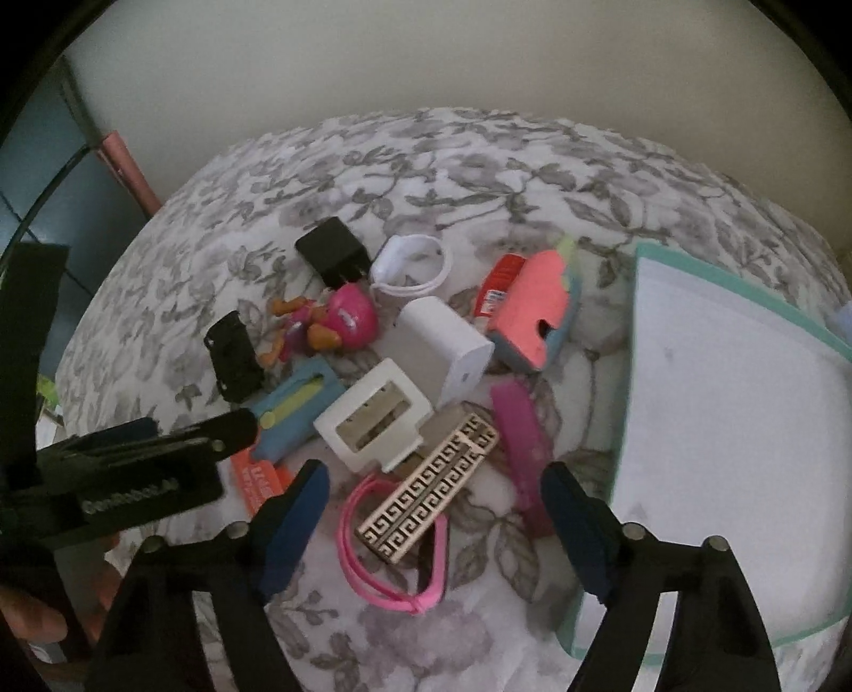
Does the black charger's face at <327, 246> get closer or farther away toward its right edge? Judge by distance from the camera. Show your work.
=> Normal (right, down, forward): x=-0.13, y=-0.45, z=-0.88
Result: closer
